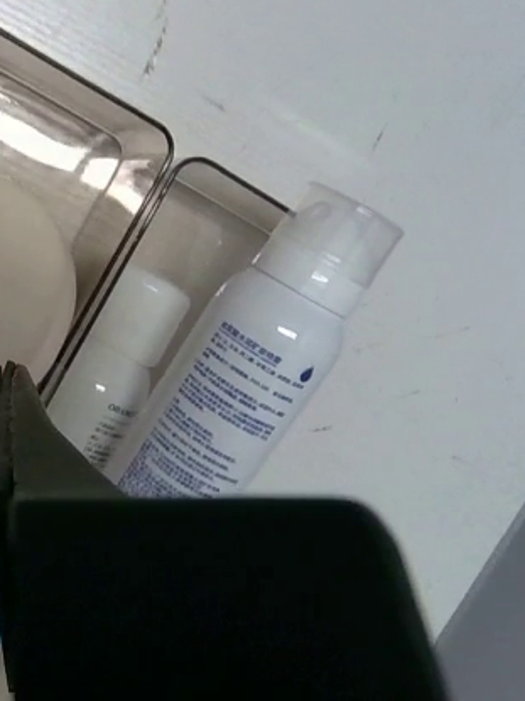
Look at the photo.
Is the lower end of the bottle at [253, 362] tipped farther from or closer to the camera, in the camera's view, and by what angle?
farther by 3°
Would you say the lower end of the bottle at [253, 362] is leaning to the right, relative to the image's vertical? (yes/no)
no
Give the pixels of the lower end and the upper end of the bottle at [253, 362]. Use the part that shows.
[146, 509] and [366, 207]
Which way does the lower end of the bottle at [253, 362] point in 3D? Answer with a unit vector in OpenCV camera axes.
(-0.57, 0.82, 0.02)
